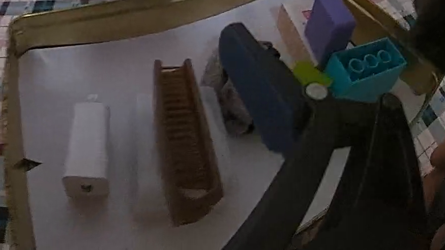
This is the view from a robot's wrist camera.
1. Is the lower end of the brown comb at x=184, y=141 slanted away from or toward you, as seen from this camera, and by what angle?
toward by 29 degrees
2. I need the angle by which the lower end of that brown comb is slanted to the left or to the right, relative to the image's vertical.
right by 10 degrees
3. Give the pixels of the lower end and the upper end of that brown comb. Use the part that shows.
x=197, y=222 and x=168, y=58
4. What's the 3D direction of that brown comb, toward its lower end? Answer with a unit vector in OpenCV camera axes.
x=0.28, y=0.84, z=-0.47
